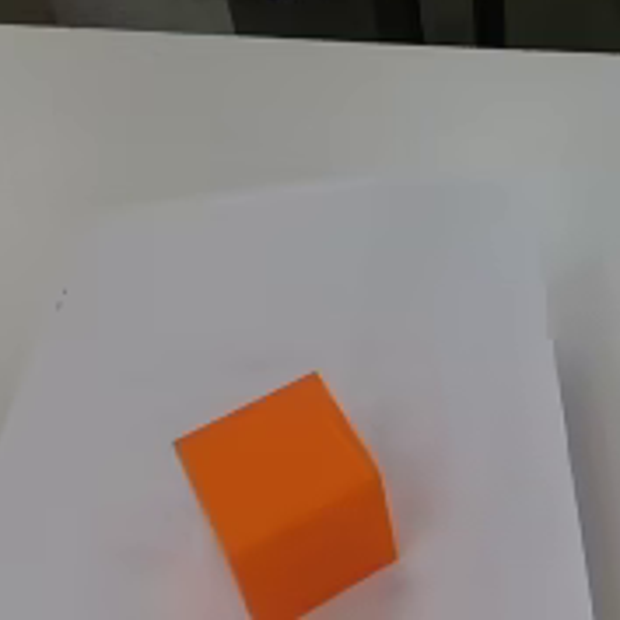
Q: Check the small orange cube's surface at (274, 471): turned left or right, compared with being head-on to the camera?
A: Left
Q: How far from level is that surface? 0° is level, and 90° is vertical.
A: 1 degree
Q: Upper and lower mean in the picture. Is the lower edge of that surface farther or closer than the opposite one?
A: Closer
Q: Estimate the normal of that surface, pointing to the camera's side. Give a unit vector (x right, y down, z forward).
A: [-0.19, -0.66, -0.72]
